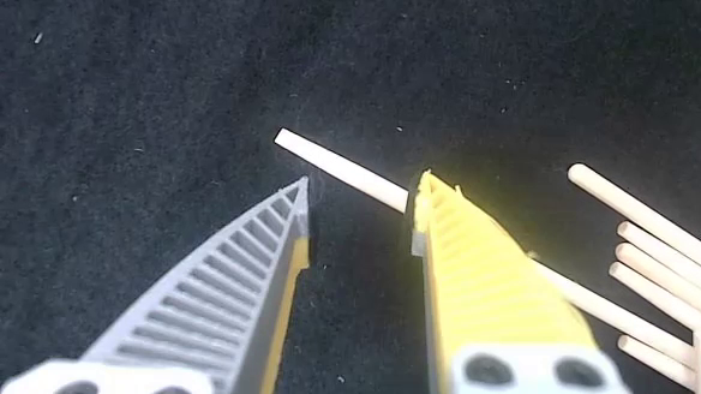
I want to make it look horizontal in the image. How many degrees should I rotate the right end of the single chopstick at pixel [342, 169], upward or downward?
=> Turn it 27 deg up.
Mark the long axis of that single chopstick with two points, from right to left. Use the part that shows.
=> [408, 203] and [276, 135]
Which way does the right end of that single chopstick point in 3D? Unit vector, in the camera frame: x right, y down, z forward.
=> x=0.89, y=0.46, z=0.02
